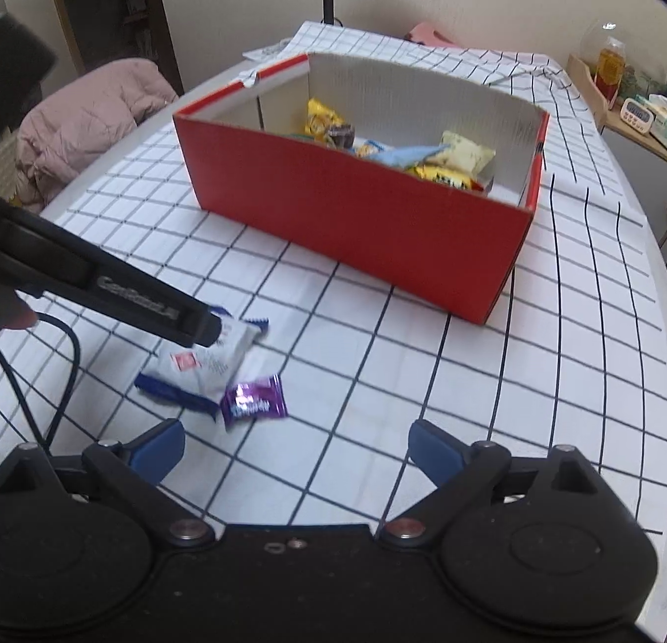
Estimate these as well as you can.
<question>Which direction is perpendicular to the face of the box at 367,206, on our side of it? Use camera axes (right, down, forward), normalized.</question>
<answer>[-0.52, 0.75, -0.42]</answer>
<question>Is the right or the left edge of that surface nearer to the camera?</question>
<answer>Right.</answer>
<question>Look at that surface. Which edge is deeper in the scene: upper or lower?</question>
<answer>Lower.</answer>
